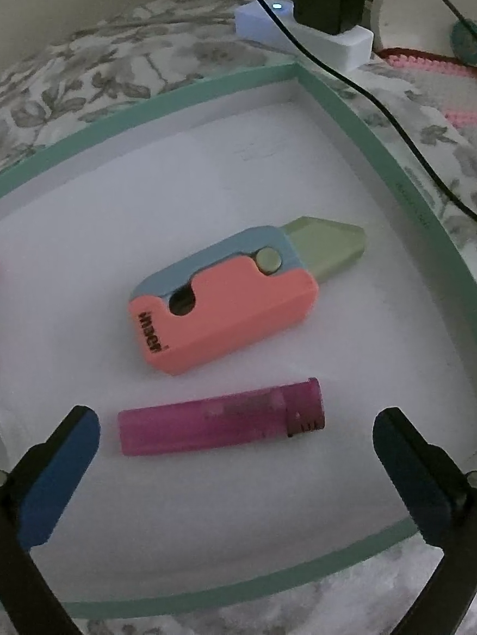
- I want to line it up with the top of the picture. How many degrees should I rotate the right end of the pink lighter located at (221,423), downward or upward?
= turn it downward by 9 deg
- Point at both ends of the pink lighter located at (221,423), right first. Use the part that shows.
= (324,403) and (118,436)
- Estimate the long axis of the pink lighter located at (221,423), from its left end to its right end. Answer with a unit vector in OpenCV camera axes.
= (0.98, -0.20, -0.03)
